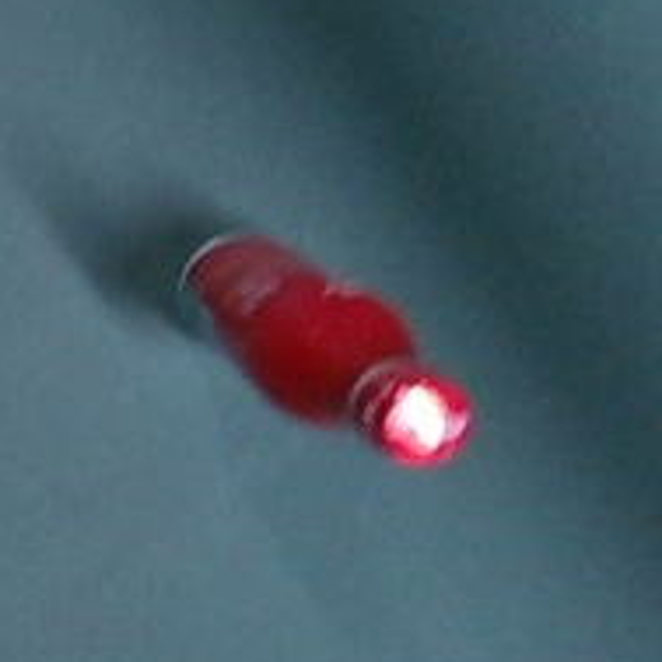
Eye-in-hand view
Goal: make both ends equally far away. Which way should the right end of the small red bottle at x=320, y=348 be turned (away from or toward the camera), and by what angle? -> turn it 59 deg away from the camera
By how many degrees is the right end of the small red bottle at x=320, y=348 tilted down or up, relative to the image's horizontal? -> 36 deg down
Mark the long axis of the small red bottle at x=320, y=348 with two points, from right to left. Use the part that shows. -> x=459, y=448 and x=192, y=256
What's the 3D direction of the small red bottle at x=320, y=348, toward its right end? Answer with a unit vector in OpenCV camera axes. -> [0.41, 0.32, -0.85]
